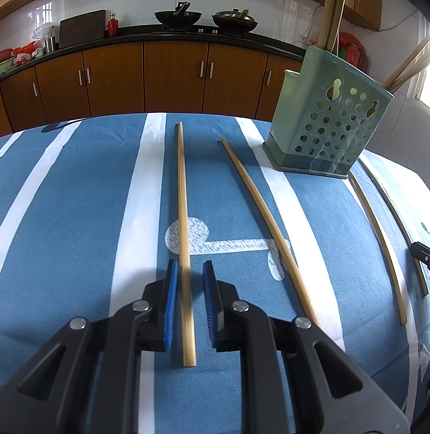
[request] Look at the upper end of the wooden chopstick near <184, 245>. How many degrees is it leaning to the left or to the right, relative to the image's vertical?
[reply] 2° to the left
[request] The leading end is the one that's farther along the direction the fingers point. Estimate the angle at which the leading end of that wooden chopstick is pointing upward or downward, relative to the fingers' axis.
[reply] 36° upward
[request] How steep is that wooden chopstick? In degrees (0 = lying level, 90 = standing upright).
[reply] 0°
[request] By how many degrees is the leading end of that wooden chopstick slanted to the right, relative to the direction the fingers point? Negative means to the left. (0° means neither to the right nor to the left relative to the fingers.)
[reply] -3
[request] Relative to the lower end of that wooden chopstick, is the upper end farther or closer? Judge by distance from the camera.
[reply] farther
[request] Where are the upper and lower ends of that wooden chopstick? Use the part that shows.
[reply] <180, 122> and <189, 367>
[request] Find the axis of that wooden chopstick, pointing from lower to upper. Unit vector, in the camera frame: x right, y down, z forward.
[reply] [-0.13, -0.78, 0.62]
